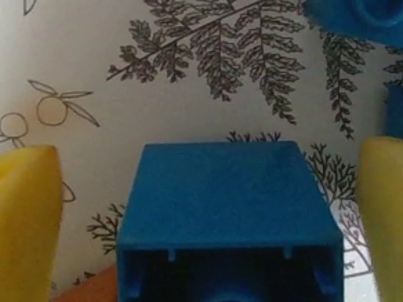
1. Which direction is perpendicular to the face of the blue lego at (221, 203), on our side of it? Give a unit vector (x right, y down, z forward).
x=-0.04, y=-0.94, z=-0.33
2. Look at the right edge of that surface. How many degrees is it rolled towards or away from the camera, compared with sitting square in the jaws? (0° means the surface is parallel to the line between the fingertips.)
Towards the camera by 1 deg.
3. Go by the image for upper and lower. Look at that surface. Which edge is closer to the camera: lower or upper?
The lower edge.
